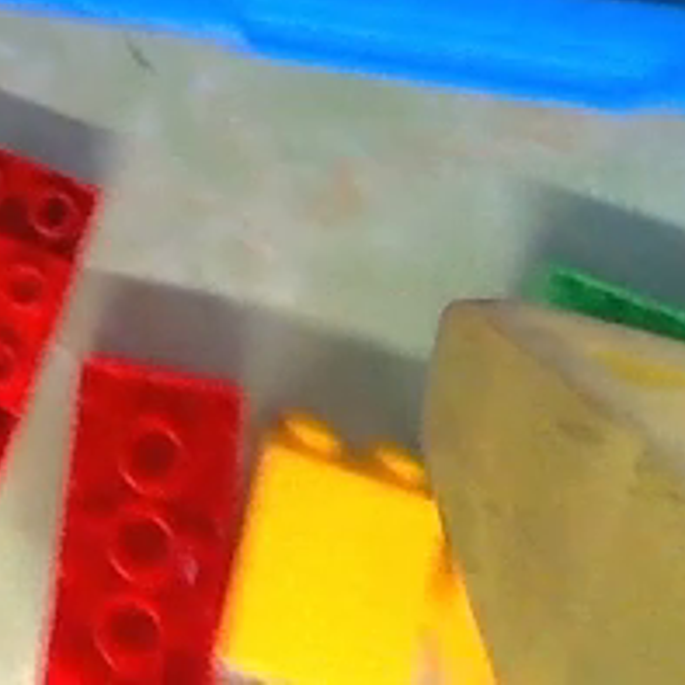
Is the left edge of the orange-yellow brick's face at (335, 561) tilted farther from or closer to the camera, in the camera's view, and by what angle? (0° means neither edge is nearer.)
Closer by 5°

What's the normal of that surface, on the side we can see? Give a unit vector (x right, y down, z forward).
[0.10, 0.07, -0.99]

